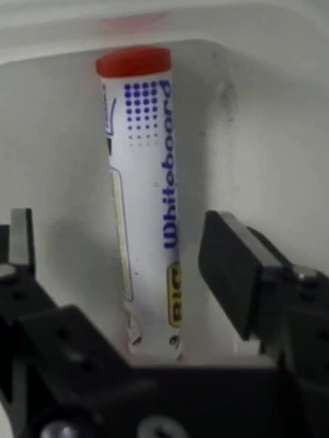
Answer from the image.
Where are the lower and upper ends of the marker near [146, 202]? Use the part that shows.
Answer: [159, 363] and [133, 46]
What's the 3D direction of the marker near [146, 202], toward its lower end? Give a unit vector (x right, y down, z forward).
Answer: x=0.06, y=0.93, z=0.36
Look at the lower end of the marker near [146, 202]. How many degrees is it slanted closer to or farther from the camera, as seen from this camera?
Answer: farther from the camera by 21 degrees
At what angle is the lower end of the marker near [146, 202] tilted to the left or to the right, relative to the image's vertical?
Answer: to the right by 5 degrees
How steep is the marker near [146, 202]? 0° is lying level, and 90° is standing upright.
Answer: 1 degree
